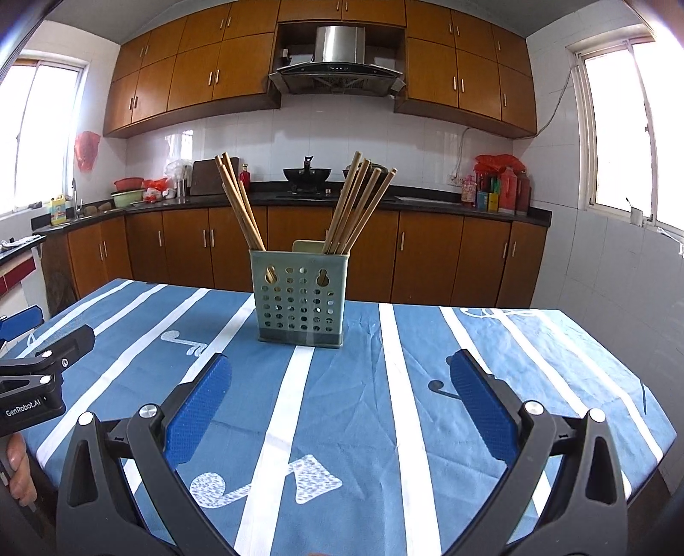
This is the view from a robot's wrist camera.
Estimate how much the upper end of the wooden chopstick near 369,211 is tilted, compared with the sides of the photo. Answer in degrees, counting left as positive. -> -31
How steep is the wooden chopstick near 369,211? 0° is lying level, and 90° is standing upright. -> 59 degrees
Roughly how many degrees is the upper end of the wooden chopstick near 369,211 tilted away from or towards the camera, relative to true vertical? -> 21 degrees towards the camera
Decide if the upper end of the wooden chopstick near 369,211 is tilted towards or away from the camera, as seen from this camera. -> towards the camera
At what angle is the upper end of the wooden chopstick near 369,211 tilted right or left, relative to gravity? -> 25 degrees right
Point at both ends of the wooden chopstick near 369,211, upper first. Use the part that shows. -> 395,168 and 344,254
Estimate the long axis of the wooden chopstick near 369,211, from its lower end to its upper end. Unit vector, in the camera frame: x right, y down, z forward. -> (0.41, -0.65, -0.64)
